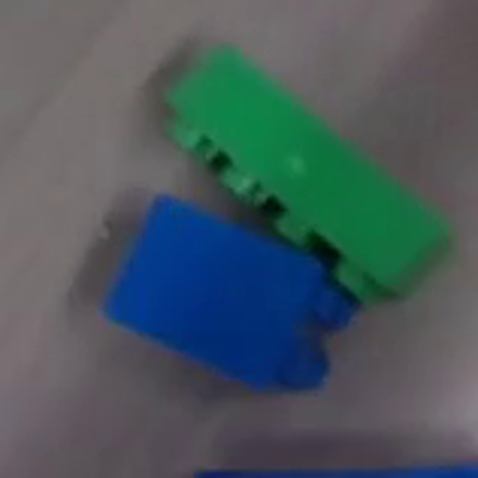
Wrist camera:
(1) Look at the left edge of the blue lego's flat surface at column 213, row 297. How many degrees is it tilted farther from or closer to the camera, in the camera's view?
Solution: Farther from the camera by 15°.
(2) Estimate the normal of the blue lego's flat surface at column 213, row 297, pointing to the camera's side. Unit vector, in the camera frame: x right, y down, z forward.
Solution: x=-0.23, y=-0.12, z=-0.96
